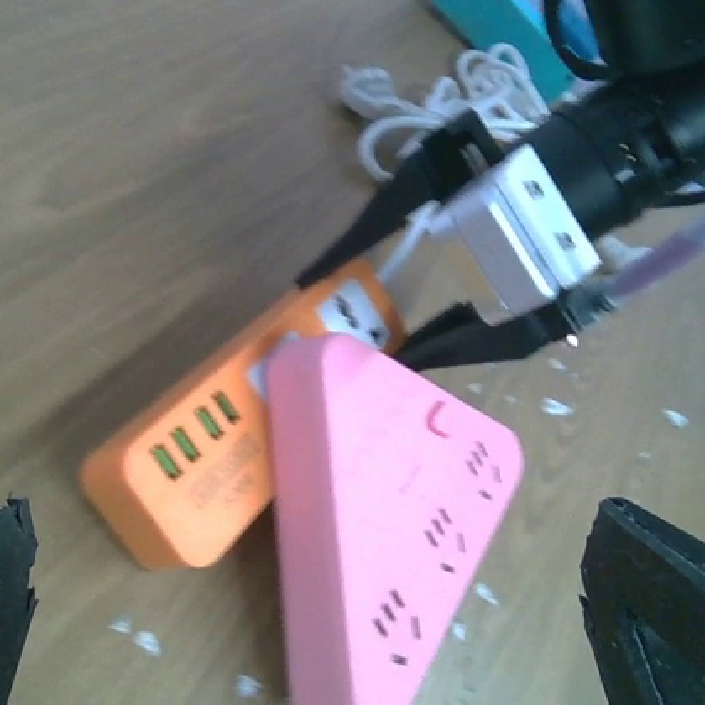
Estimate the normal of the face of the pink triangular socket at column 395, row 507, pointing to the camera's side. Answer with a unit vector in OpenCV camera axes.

(0.73, -0.18, -0.66)

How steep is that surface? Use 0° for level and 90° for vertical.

20°

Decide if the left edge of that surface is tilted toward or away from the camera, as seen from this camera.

toward

